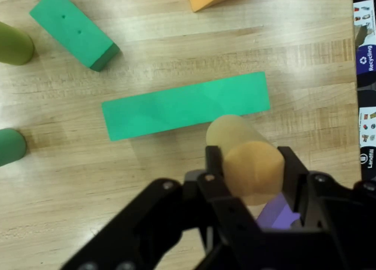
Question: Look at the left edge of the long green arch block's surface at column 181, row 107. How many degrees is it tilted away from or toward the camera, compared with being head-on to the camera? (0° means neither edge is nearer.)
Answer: 1° toward the camera

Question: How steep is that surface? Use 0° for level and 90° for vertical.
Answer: 1°

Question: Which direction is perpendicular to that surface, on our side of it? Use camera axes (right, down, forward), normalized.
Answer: (0.04, 0.12, -0.99)

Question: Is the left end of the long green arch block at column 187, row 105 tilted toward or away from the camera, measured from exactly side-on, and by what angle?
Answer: 2° toward the camera

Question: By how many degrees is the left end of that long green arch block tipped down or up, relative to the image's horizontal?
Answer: 13° down

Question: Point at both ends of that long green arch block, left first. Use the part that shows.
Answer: column 106, row 124 and column 267, row 86

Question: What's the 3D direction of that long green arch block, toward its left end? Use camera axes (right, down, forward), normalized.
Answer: (-0.97, 0.23, -0.01)

